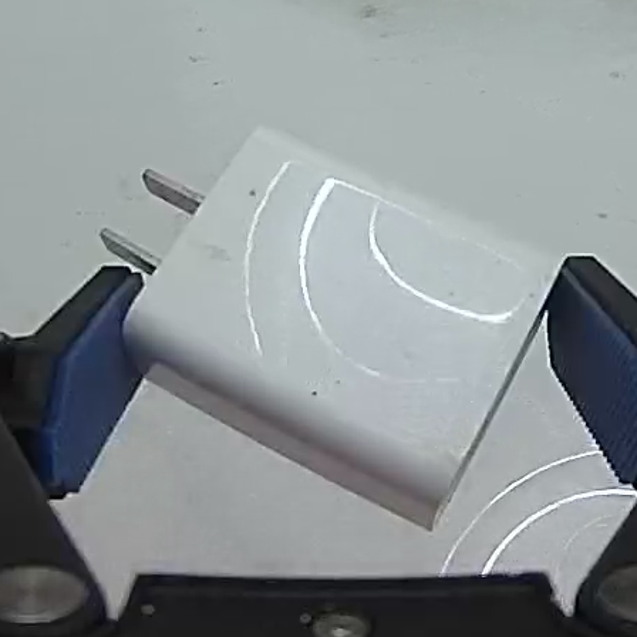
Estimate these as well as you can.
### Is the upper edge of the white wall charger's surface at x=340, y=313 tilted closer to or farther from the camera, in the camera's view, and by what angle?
farther by 23°

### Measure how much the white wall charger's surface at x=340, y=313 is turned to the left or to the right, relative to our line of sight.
0°

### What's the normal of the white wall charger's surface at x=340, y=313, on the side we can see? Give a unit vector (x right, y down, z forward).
x=-0.02, y=-0.39, z=-0.92

